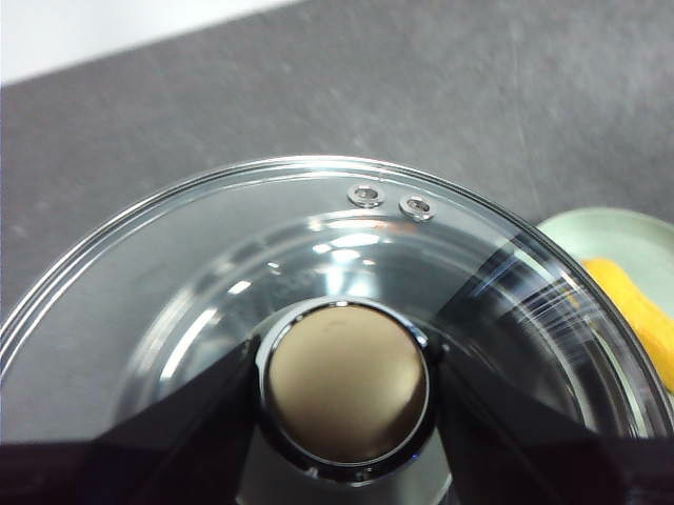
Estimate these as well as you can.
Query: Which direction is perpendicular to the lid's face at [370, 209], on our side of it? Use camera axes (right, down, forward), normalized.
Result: (-0.01, -0.47, -0.88)
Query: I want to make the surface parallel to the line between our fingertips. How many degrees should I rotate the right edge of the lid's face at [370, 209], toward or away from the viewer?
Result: Turn it 1 degree toward the viewer
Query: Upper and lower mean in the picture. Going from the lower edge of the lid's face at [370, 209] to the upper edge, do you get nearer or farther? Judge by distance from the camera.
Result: Farther
